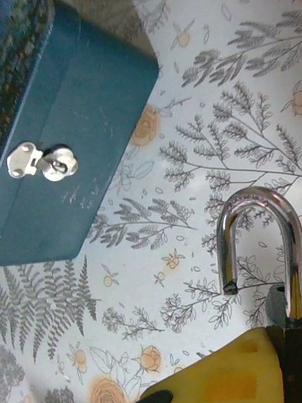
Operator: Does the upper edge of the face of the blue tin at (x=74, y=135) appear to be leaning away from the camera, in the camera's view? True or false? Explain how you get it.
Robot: Normal (right, down, forward): [0.62, 0.52, -0.59]
Result: False
